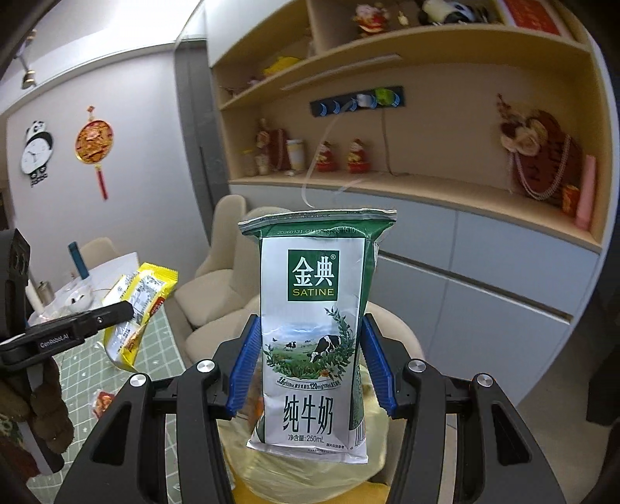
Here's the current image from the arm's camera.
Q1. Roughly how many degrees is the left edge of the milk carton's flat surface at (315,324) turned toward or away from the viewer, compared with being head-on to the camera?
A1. 3 deg away.

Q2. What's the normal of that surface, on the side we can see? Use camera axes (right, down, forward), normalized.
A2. x=-0.07, y=-0.10, z=-0.99

